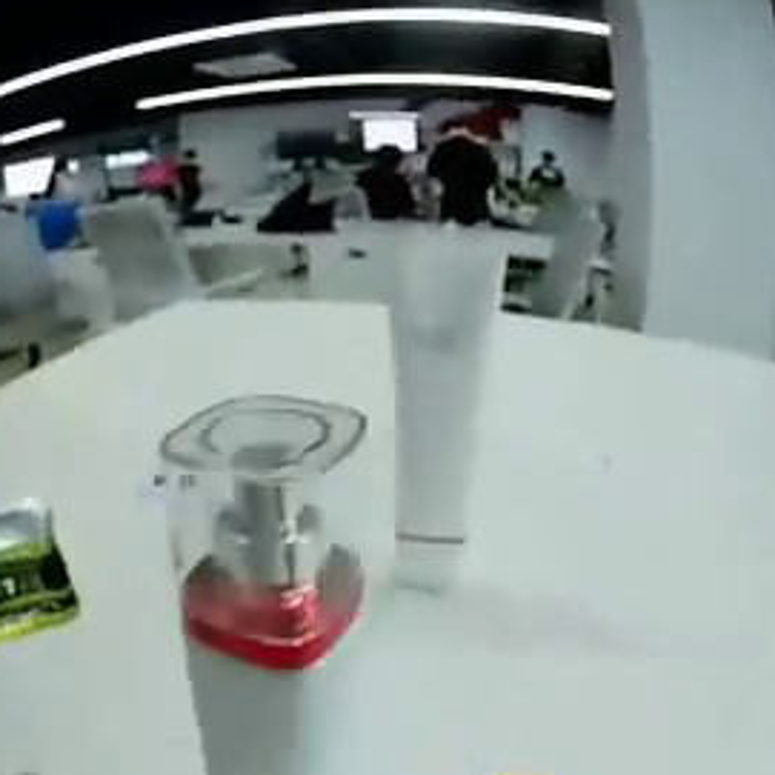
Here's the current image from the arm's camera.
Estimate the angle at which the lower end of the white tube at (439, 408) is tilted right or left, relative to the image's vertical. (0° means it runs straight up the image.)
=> left by 3°
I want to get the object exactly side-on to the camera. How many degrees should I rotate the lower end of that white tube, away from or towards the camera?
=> turn it towards the camera by 19°
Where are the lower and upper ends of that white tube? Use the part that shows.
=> (423, 587) and (441, 228)
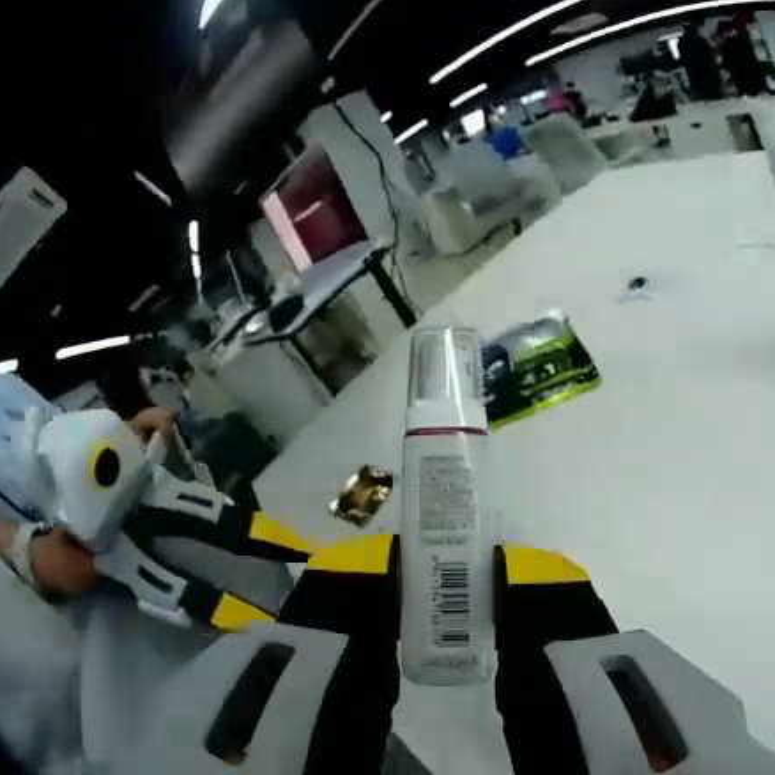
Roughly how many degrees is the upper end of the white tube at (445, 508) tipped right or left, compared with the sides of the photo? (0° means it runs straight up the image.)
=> left by 1°
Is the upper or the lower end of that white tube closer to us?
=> the lower end
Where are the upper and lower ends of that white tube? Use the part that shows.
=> (443, 328) and (447, 685)
